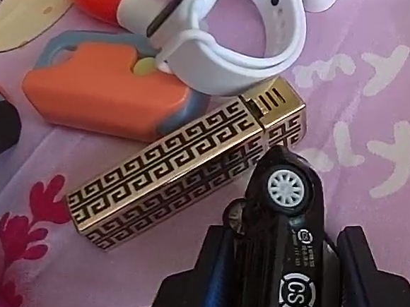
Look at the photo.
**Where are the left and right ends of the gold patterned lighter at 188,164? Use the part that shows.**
77,232 and 300,96

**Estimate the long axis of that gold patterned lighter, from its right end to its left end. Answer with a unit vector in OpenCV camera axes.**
(-0.85, 0.52, -0.04)

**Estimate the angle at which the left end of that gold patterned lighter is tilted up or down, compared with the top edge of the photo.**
down by 31 deg

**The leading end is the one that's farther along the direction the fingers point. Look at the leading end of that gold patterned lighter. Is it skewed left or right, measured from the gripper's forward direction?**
right

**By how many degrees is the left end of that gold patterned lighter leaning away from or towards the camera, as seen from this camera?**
0 deg

